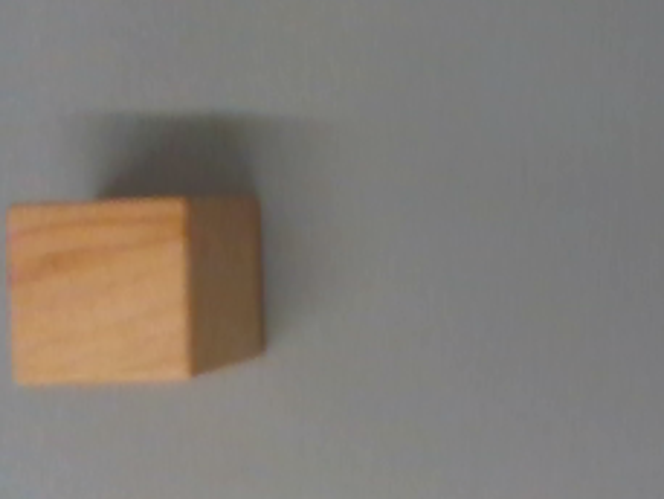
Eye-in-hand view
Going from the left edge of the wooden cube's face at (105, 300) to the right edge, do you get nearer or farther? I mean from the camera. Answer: nearer
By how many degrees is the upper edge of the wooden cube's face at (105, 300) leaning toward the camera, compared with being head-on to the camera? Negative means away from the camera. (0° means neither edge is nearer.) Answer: 4
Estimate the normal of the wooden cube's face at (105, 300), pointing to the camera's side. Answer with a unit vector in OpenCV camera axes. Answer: x=-0.36, y=0.04, z=-0.93
